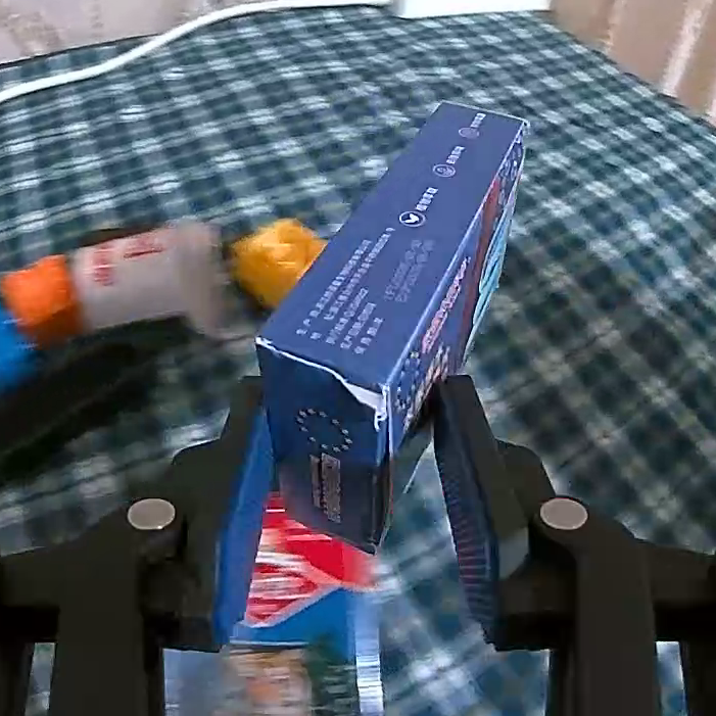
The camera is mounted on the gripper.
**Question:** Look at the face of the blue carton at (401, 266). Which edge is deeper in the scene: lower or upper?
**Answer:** upper

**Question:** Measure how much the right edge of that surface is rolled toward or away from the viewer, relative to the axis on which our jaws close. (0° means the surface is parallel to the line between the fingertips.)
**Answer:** 0°

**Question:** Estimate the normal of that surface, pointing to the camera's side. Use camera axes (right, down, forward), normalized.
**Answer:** [0.01, -0.65, -0.76]

